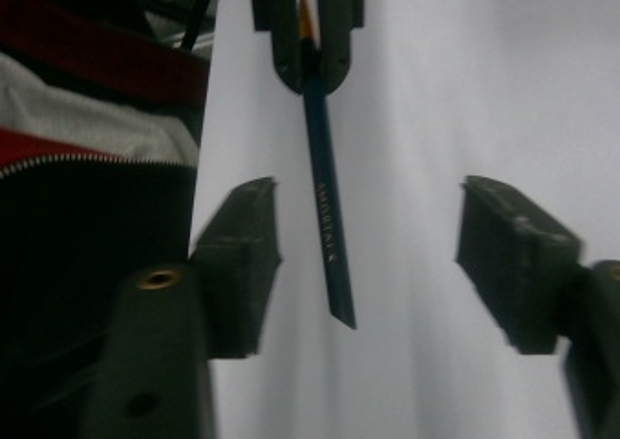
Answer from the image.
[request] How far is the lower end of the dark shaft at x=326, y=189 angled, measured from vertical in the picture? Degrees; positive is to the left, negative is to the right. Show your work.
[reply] Ends: lower x=343, y=329; upper x=307, y=41
Result: -7
